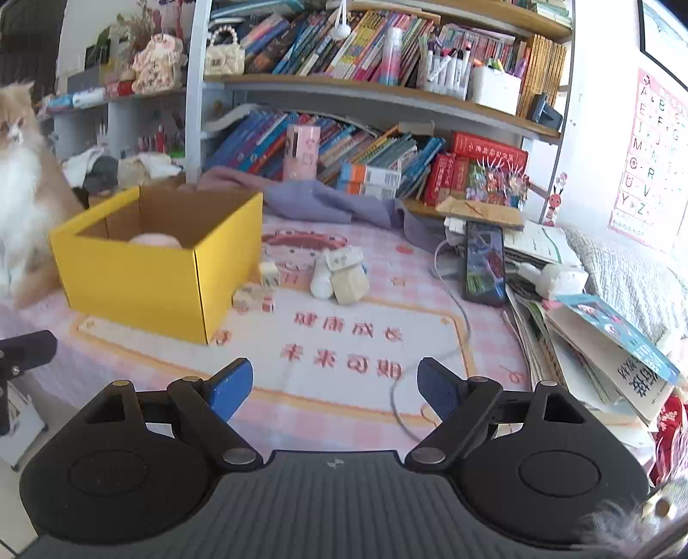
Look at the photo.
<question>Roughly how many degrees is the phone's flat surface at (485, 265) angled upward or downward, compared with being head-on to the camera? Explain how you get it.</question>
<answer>Normal (right, down, forward): (-0.09, -0.47, -0.88)
Result: 32° upward</answer>
